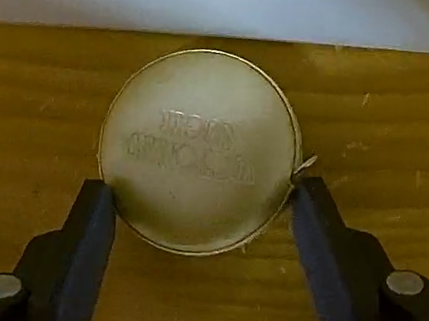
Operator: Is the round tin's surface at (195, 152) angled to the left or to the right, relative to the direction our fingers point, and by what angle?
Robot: 13 deg left
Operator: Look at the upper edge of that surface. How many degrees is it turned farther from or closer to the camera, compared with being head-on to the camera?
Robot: 4 deg farther
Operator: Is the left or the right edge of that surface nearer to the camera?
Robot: right
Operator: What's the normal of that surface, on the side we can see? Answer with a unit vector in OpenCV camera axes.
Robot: (-0.18, -0.05, -0.98)
